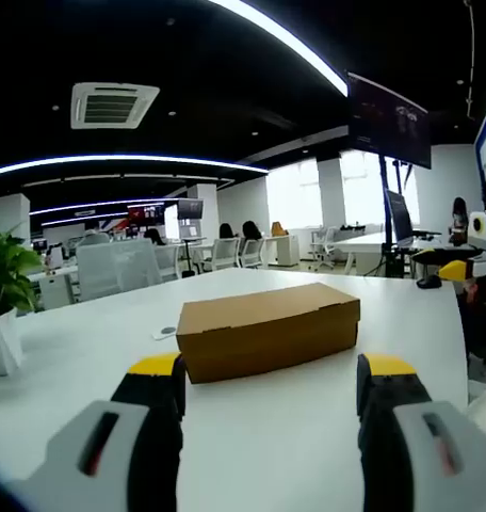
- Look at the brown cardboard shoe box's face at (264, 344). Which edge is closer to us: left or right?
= left
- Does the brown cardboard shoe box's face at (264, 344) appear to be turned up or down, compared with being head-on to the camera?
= down
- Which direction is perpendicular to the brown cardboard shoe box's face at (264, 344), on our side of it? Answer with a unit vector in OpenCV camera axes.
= [0.17, 0.12, -0.98]
